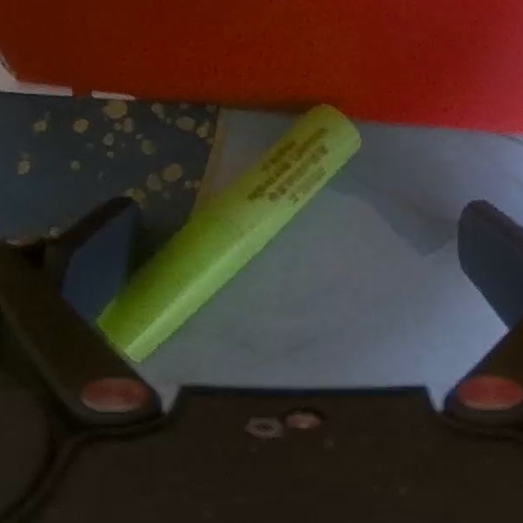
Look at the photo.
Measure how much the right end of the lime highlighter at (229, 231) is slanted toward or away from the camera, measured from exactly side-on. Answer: Away from the camera by 4 degrees
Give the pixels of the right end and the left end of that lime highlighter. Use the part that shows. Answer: (347, 116) and (109, 343)
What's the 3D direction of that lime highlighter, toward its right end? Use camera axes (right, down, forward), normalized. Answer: (0.71, -0.70, 0.07)
